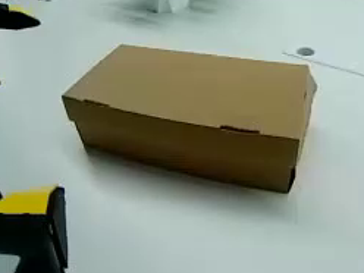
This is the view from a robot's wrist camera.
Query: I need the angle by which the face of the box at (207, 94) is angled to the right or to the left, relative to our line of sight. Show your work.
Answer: Normal (right, down, forward): x=-0.11, y=-0.74, z=-0.67
Result: 6 deg left.
